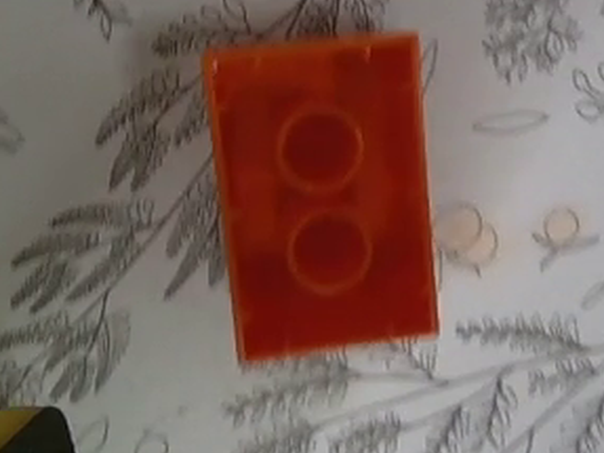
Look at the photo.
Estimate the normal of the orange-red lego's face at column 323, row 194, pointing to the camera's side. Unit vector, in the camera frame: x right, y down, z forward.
[0.08, 0.28, -0.96]
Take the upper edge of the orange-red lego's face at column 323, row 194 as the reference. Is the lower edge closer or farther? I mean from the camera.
farther
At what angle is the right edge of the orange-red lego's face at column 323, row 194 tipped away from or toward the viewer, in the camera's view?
away by 6°
